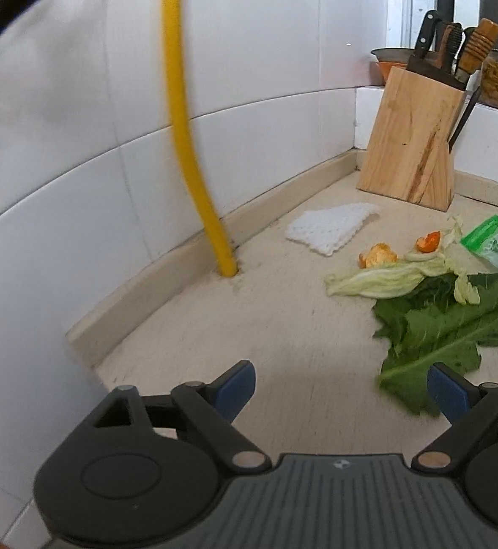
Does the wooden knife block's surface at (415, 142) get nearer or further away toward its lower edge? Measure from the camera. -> further away
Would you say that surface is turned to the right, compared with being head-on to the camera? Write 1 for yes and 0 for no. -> 0
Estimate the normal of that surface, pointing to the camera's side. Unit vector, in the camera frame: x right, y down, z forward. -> (-0.63, 0.55, -0.55)
